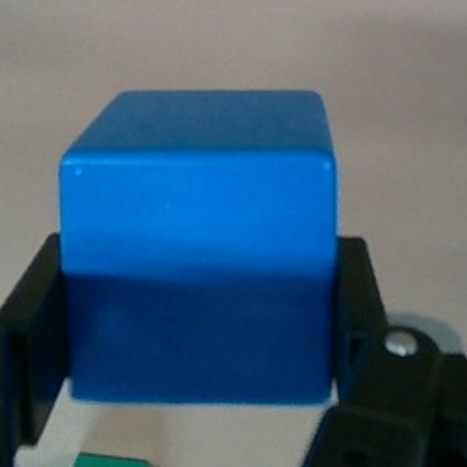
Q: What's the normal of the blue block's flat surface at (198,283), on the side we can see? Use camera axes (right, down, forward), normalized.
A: (-0.06, 0.34, -0.94)
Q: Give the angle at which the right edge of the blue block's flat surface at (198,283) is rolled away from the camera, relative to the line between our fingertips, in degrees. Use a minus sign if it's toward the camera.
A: -2
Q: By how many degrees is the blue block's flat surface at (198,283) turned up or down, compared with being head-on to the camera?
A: 23° down
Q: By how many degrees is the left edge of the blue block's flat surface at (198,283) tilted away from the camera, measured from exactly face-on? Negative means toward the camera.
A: 6
